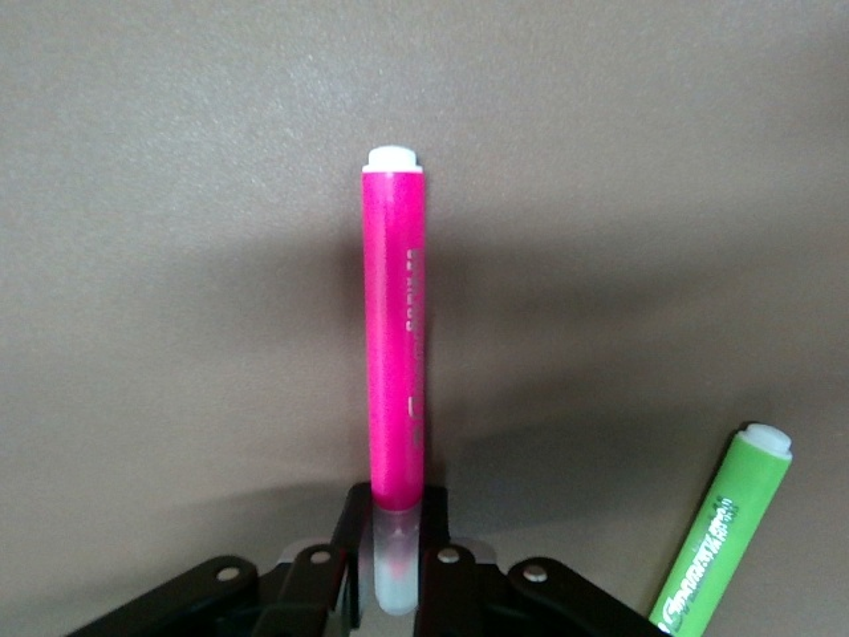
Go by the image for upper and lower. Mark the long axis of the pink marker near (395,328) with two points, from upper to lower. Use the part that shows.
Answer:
(394,146) and (396,510)
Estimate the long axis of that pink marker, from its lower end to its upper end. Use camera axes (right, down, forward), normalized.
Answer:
x=0.01, y=-0.97, z=-0.24
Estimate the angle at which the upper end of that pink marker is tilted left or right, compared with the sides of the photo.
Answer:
0°
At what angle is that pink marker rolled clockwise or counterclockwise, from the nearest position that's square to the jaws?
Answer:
Clockwise by 2°
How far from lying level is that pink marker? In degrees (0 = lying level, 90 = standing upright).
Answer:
1°
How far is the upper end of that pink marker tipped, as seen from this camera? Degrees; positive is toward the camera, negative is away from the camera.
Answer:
17
